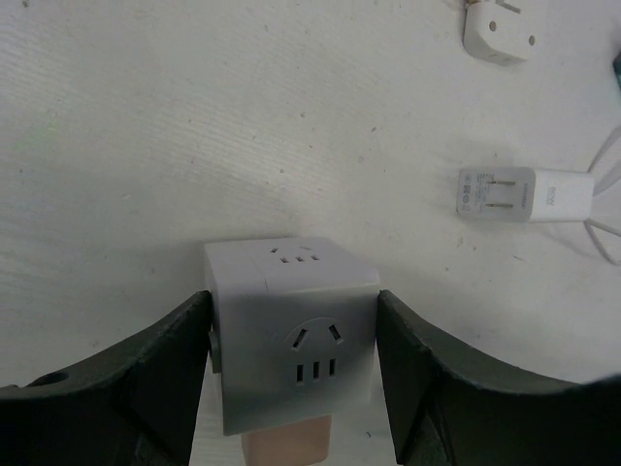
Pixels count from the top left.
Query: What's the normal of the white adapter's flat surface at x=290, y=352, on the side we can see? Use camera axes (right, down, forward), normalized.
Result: [0.31, 0.20, -0.93]
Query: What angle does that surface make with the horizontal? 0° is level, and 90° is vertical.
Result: 7°
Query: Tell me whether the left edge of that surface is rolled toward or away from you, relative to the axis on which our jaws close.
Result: toward
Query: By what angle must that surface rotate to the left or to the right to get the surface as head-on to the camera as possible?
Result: turn it 18° left
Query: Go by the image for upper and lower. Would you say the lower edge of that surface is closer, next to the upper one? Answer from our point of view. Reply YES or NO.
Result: NO
